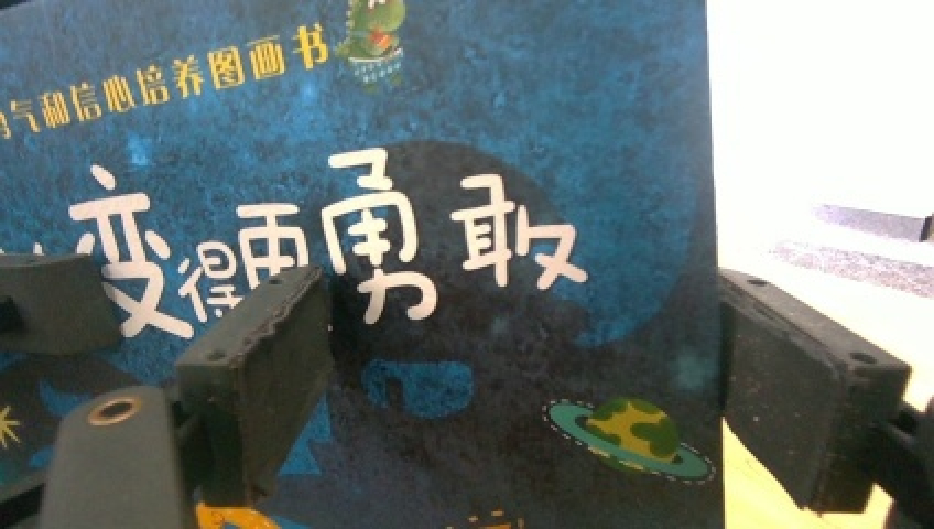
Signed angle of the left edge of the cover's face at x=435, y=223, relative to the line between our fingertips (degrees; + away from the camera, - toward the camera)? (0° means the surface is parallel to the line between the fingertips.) 9
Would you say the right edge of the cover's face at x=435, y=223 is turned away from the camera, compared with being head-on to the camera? No.
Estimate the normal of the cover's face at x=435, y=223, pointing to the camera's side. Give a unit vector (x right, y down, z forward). [-0.15, 0.20, -0.97]
